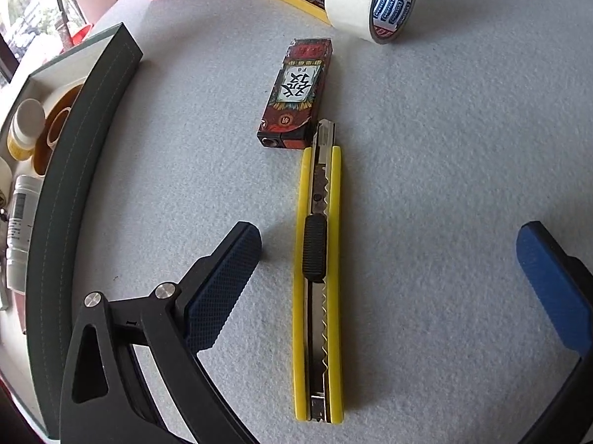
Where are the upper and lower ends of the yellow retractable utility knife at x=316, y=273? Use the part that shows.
x=325, y=119 and x=320, y=423
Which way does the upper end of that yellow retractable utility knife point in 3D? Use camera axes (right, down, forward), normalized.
(0.09, -0.96, 0.28)
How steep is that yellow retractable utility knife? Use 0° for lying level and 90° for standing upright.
0°
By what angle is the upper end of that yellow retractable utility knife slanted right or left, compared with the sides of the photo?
right by 1°
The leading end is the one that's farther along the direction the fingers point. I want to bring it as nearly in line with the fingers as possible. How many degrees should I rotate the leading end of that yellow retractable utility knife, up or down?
turn it down by 42°
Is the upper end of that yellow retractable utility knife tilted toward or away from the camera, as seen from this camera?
away
